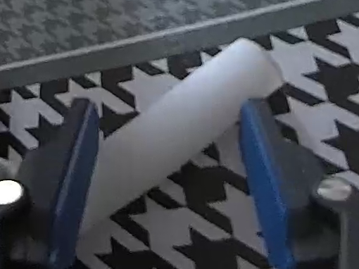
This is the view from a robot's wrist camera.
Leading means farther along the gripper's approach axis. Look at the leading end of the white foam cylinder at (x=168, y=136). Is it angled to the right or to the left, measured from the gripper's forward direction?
To the right
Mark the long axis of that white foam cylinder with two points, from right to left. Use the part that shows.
(x=264, y=49) and (x=68, y=217)
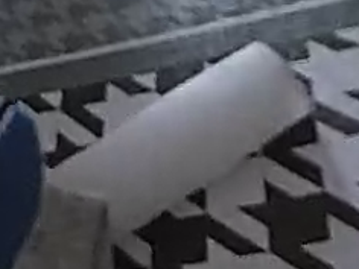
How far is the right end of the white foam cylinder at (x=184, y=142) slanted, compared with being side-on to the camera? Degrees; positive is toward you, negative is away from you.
5
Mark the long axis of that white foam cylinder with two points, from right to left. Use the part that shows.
(x=294, y=70) and (x=74, y=212)
